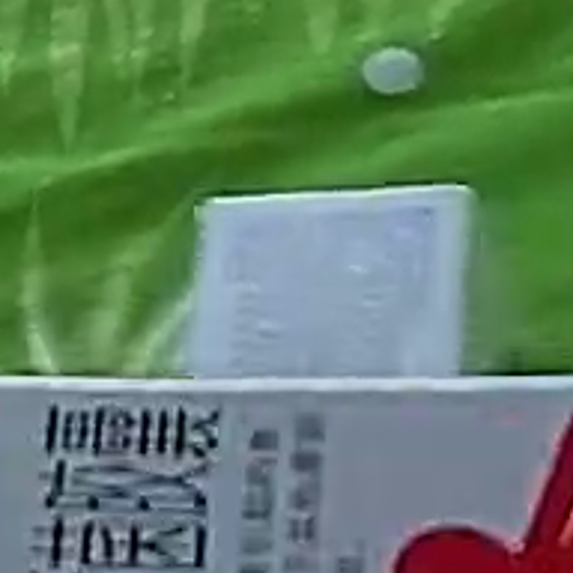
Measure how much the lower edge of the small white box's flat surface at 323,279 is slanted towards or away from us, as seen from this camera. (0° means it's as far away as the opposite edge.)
34 deg towards us
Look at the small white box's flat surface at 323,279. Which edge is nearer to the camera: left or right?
The right edge
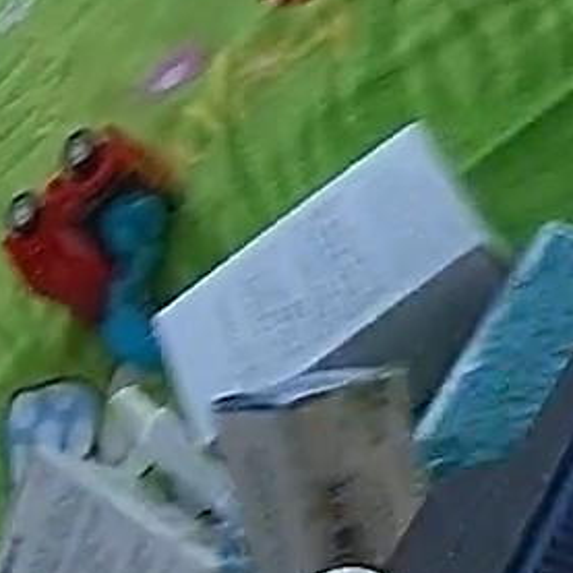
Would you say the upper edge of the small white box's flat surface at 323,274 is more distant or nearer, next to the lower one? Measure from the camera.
More distant
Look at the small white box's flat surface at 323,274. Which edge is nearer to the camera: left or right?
The right edge
